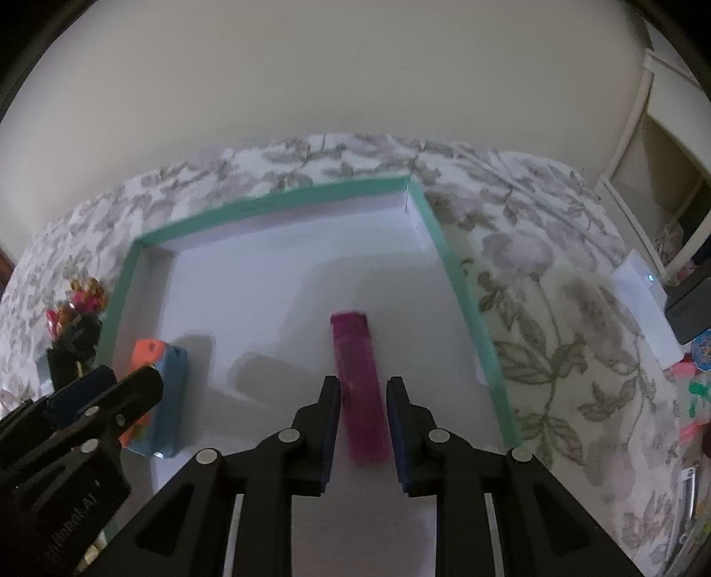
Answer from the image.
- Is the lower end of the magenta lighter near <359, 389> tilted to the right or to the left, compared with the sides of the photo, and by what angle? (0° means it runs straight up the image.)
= 11 degrees right
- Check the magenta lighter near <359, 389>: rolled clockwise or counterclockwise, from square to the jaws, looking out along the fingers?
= CCW
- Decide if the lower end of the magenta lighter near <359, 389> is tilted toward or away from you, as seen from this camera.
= toward
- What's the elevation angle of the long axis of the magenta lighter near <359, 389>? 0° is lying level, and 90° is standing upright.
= 3 degrees
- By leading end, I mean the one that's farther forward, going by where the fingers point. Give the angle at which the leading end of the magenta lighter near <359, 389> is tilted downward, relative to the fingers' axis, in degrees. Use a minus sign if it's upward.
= -50
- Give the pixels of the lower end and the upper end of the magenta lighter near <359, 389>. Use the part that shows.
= <374, 465> and <345, 311>
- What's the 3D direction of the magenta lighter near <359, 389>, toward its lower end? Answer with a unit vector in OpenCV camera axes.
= (0.17, 0.85, -0.50)
